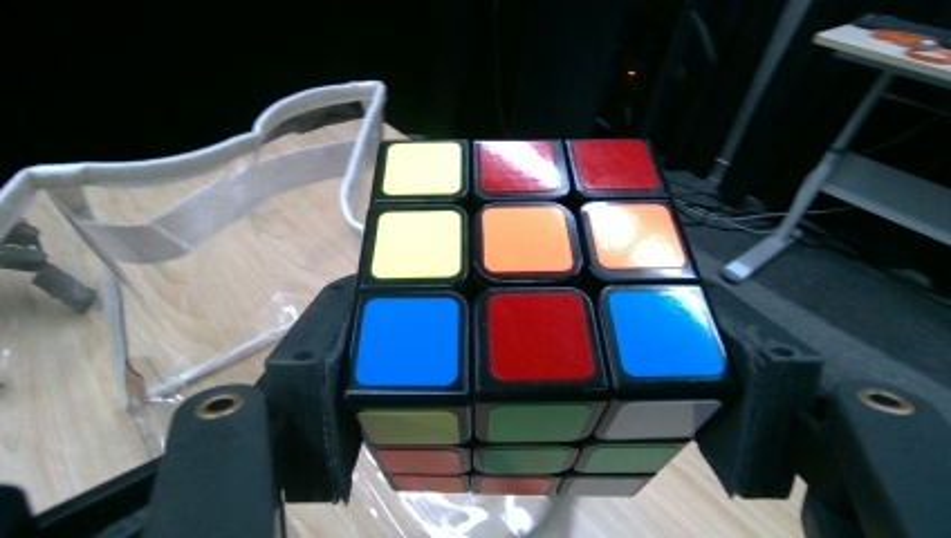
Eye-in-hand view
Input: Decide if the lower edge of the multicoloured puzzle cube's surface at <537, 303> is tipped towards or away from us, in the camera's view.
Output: Towards.
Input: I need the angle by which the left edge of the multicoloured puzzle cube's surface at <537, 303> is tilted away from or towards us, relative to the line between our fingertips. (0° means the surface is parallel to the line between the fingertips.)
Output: Away by 1 degree.
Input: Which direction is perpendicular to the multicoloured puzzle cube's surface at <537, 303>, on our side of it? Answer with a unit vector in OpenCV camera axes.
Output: [0.00, -0.57, -0.82]
